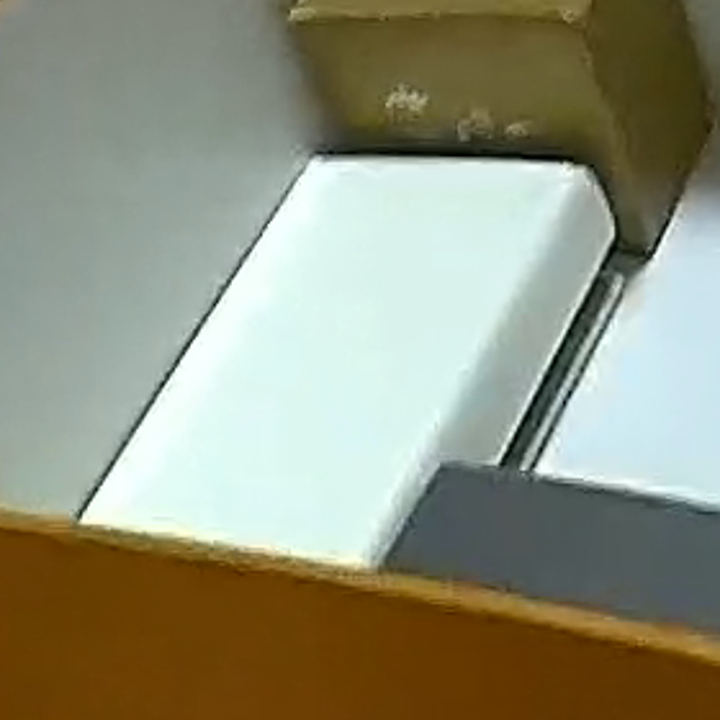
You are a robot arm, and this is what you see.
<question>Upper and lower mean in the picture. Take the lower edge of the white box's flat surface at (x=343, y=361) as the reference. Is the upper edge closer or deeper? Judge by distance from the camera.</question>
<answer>deeper</answer>
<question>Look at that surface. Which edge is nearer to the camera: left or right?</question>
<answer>right</answer>
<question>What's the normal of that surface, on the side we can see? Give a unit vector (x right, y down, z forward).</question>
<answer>[-0.31, -0.70, -0.65]</answer>
